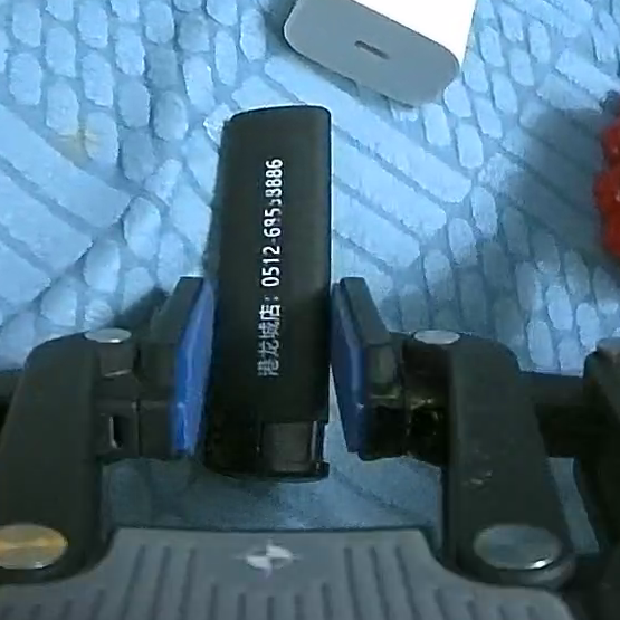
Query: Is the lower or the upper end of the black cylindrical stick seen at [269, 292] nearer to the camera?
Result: lower
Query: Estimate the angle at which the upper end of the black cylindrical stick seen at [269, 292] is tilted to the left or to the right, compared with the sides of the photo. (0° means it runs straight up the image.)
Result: right by 2 deg
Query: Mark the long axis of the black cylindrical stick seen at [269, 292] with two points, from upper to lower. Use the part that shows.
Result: [275, 103] and [264, 479]
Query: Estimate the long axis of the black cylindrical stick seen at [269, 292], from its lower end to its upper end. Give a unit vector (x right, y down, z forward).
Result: x=0.00, y=-0.92, z=0.40
